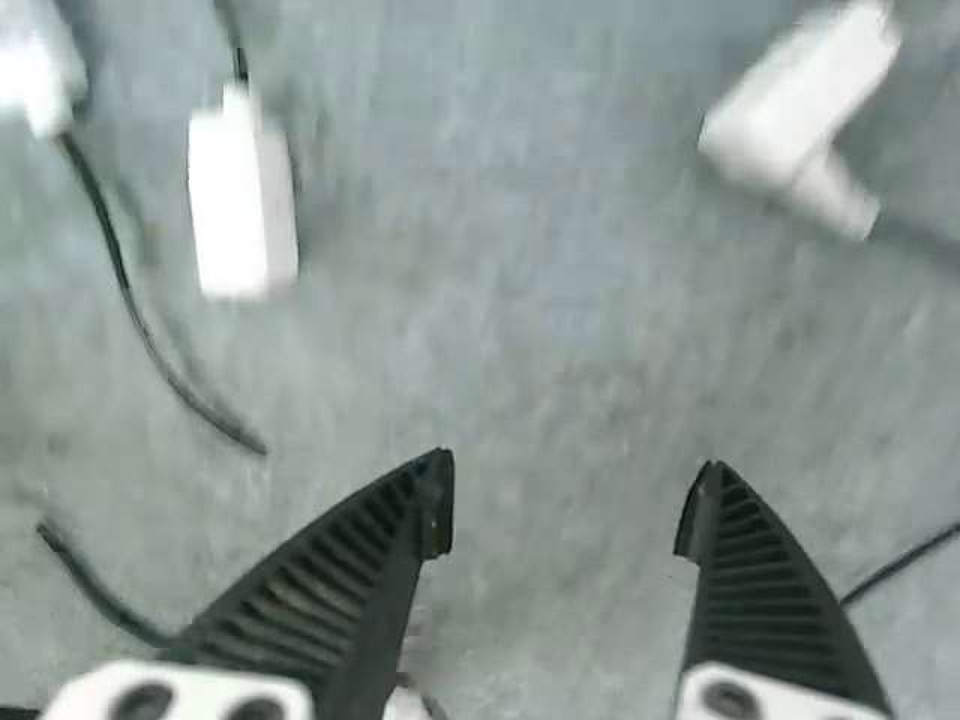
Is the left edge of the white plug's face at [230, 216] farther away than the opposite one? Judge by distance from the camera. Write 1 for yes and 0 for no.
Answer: 1
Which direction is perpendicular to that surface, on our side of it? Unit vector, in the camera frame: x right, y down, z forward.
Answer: (-0.13, 0.21, -0.97)
